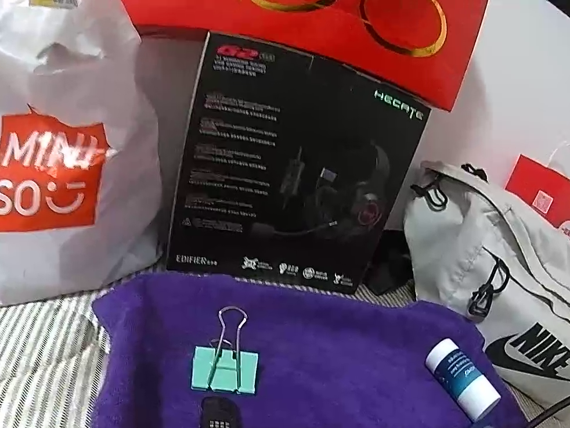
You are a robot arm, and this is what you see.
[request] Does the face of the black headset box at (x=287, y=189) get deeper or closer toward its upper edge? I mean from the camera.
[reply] Closer
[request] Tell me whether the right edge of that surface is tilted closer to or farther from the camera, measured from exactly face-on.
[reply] Farther
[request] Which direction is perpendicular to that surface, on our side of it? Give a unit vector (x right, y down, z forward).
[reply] x=0.24, y=0.34, z=-0.91
